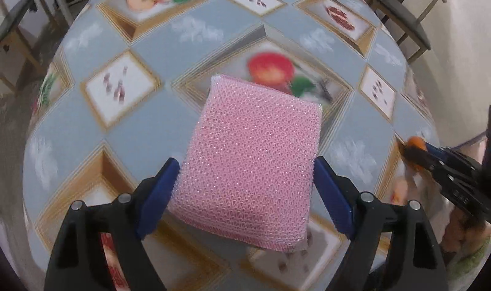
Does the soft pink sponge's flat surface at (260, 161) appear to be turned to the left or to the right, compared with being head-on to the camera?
right

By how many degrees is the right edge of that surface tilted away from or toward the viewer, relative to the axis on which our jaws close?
away by 5°

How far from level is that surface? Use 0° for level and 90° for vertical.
5°

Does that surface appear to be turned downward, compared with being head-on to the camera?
nope

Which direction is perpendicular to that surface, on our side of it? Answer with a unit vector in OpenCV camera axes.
x=0.09, y=-0.29, z=-0.95

